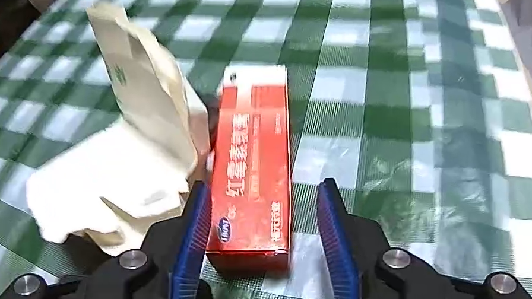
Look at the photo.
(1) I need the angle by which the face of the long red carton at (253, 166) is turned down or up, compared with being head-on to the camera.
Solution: 33 degrees up
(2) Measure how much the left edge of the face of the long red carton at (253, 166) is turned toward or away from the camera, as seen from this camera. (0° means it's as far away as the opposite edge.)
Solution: 5 degrees away from the camera
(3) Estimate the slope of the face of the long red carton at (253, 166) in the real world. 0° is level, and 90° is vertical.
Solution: 6 degrees
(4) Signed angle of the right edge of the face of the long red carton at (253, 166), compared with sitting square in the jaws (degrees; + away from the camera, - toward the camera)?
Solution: -4
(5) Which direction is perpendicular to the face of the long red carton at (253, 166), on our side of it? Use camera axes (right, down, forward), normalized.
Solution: [-0.05, -0.57, -0.82]
